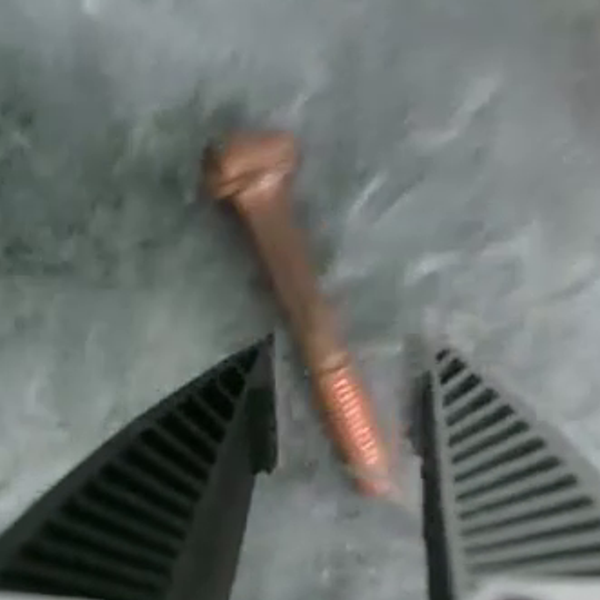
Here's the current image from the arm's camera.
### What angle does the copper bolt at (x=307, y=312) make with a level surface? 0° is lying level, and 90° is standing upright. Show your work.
Ends: upper (x=234, y=132); lower (x=383, y=499)
Axis, lower to upper (right, down, forward): x=-0.38, y=-0.92, z=-0.08
Up: x=0.32, y=-0.05, z=-0.94
Result: 0°

